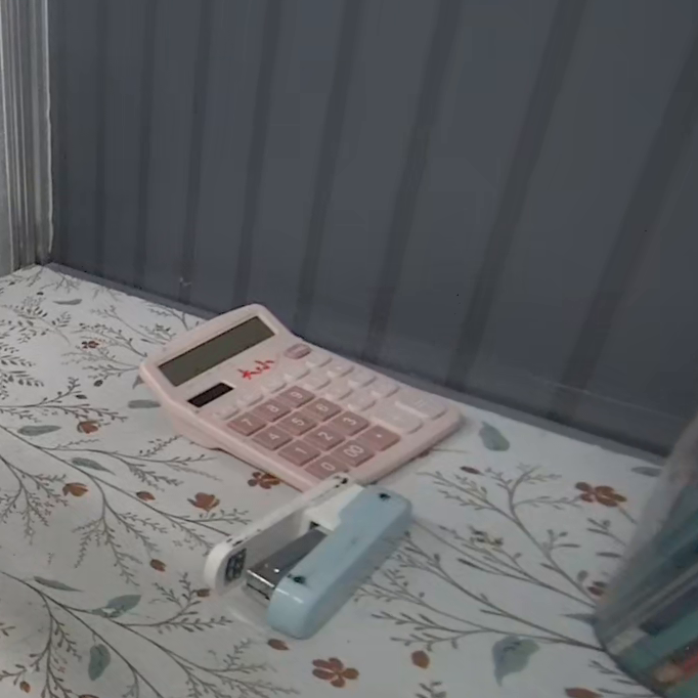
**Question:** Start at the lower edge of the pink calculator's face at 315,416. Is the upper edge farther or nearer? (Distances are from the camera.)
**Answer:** farther

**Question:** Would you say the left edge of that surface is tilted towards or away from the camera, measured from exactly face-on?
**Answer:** towards

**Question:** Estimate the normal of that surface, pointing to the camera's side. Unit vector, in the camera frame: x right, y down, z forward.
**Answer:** x=0.23, y=-0.82, z=-0.52

